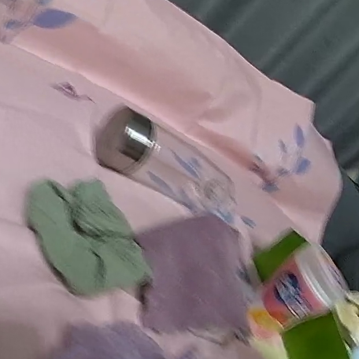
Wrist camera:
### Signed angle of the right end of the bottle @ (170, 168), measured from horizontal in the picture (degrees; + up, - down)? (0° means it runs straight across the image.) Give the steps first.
Ends: right (239, 212); left (98, 128)
Result: -31

